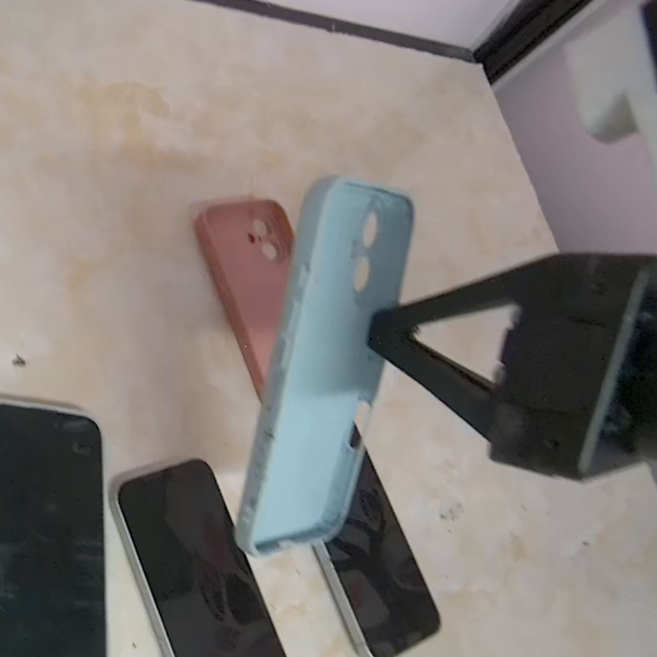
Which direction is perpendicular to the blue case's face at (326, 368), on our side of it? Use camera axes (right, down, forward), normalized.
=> [0.82, 0.14, -0.55]
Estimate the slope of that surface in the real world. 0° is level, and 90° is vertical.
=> 35°.
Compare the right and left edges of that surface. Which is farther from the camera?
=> Right.
